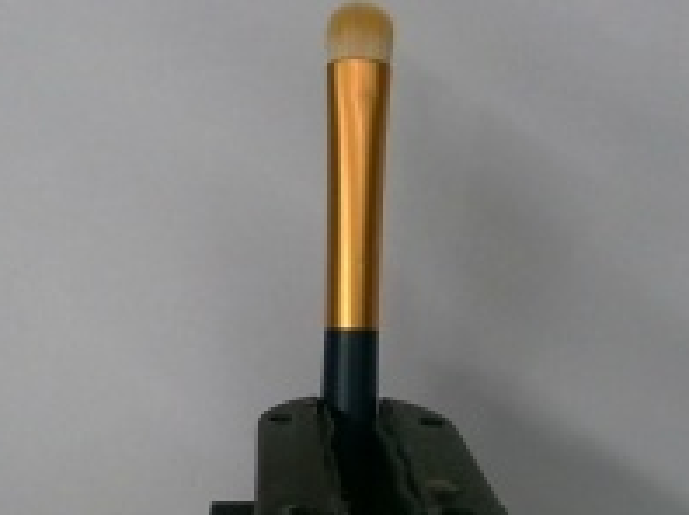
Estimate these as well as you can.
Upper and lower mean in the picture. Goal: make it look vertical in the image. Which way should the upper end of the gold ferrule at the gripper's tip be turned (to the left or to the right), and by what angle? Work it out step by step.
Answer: Ends: upper (357,60); lower (353,329)
Result: turn it 1 degree left
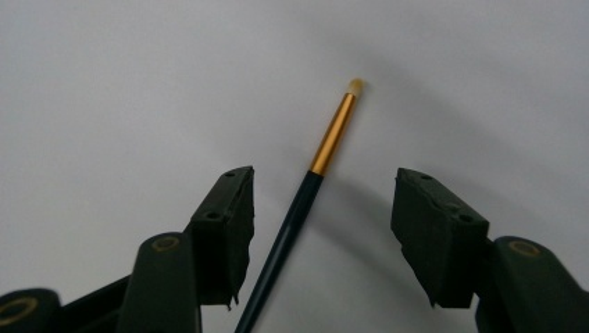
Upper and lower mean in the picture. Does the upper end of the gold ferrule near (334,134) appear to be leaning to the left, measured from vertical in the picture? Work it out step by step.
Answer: Ends: upper (353,94); lower (316,173)
Result: nope
